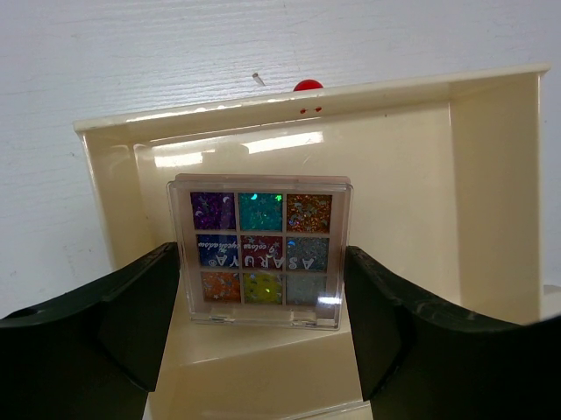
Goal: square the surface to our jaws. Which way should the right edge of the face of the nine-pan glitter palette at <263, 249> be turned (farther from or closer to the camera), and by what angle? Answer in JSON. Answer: {"turn": "farther", "degrees": 2}
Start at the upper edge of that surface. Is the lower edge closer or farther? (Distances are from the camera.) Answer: Farther
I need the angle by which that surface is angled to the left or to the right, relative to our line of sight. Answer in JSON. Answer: {"direction": "left", "degrees": 5}
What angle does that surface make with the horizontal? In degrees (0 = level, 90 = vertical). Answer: 17°
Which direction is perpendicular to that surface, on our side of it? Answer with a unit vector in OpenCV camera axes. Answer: [-0.02, 0.36, -0.93]
